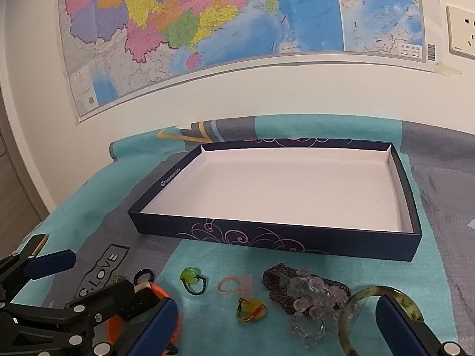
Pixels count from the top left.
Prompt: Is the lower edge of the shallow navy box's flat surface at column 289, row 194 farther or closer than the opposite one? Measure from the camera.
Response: Closer.

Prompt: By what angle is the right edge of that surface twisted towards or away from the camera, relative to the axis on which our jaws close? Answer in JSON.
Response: {"direction": "towards", "degrees": 7}

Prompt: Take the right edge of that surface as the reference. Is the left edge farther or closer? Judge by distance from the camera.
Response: Farther.

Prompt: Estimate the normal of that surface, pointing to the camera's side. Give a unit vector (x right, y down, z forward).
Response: x=-0.21, y=-0.85, z=-0.48

